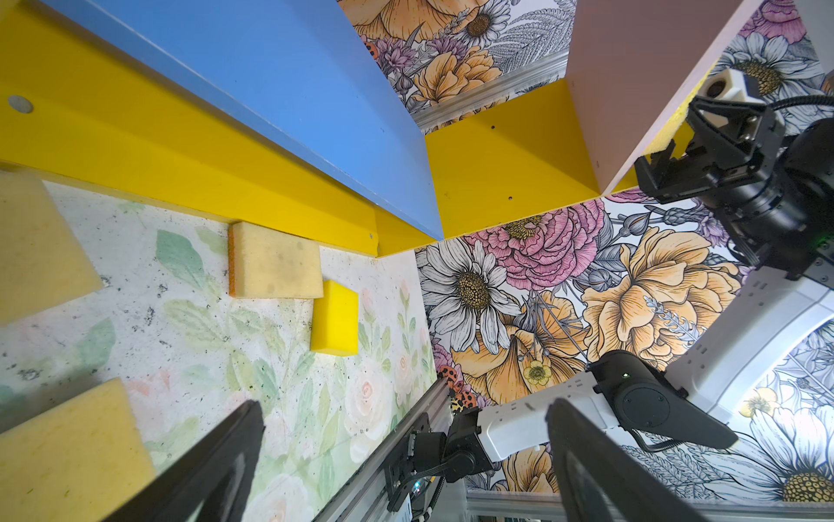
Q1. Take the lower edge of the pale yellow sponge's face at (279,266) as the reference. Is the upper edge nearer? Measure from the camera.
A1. Nope.

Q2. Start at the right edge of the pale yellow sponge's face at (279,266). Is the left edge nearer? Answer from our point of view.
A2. Yep.

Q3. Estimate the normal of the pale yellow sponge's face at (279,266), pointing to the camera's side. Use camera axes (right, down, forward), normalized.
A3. x=0.92, y=-0.22, z=-0.32

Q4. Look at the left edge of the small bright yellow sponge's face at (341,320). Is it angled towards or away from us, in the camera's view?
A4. Towards us.

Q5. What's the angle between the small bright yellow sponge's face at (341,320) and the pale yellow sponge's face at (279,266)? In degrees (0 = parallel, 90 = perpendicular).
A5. 2°.

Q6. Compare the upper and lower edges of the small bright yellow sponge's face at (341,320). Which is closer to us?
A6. The lower edge.

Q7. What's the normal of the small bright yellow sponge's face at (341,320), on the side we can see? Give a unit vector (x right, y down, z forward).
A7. x=0.91, y=-0.22, z=-0.35

